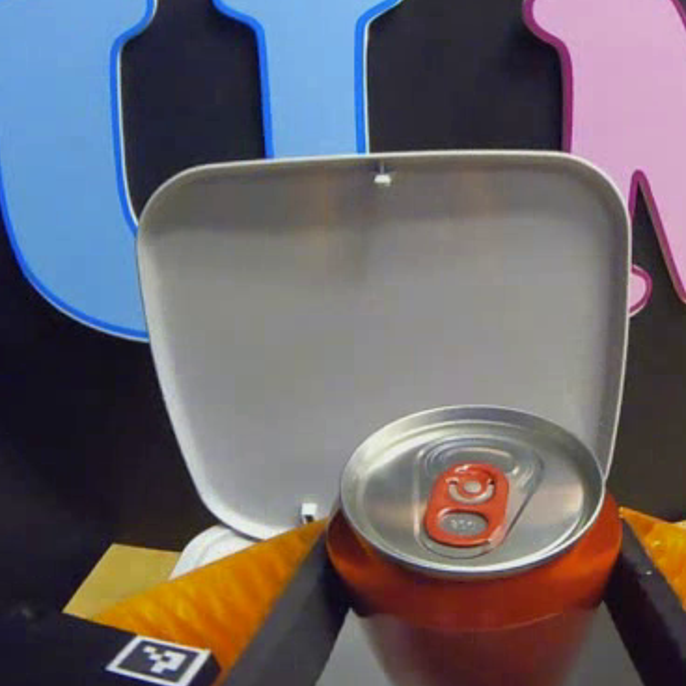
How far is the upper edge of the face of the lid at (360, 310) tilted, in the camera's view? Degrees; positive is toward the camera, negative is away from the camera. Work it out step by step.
Normal (right, down, forward): (0.00, 0.41, -0.91)
Result: 21
